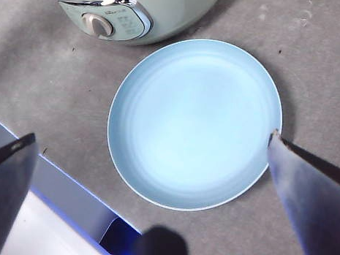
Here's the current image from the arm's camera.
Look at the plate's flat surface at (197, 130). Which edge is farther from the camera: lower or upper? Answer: The upper edge
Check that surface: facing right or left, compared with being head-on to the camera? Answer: Left
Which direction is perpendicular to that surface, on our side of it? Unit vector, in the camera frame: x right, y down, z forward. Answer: (-0.33, -0.28, -0.90)
